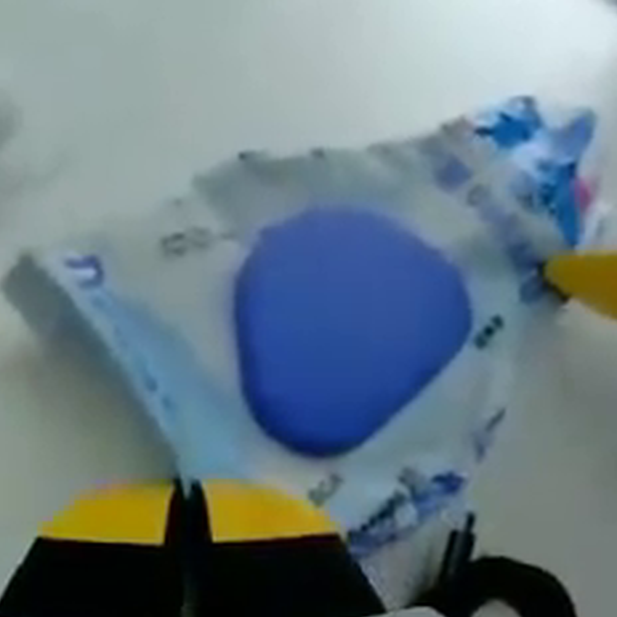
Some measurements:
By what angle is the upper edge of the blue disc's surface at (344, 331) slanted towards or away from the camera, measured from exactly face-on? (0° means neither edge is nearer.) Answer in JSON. {"direction": "away", "degrees": 15}
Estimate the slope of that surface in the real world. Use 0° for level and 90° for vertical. 11 deg
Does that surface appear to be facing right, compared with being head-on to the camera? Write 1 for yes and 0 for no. 1
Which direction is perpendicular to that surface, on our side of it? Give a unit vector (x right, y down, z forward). [0.57, -0.24, -0.78]
